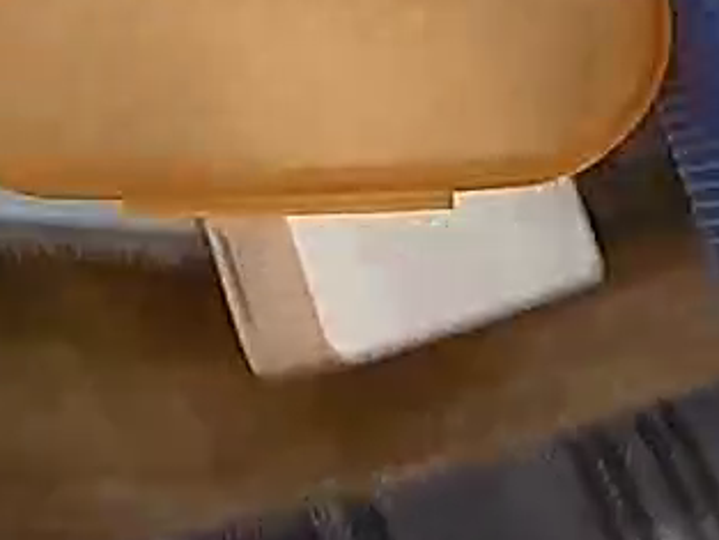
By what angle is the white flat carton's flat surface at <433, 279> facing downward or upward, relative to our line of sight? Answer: 17 degrees upward
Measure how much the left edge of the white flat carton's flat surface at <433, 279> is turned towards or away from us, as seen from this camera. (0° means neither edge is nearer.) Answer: 34 degrees towards us
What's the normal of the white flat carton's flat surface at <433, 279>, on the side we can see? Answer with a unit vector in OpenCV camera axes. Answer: (0.51, -0.24, -0.83)
